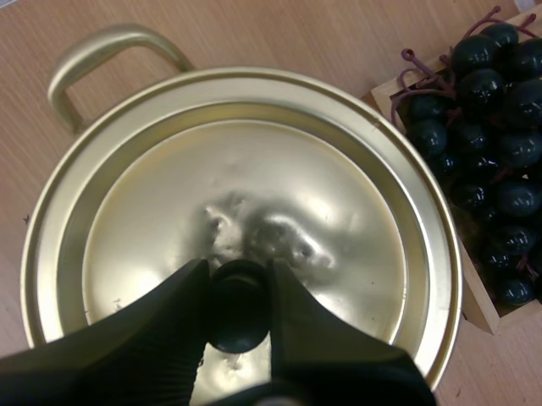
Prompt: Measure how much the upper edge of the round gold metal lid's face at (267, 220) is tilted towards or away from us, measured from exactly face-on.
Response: towards us by 5°

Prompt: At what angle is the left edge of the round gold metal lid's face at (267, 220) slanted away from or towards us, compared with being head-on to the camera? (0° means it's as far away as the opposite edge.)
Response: 0°

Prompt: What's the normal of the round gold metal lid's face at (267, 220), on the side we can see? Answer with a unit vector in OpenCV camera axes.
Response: x=0.02, y=0.03, z=-1.00

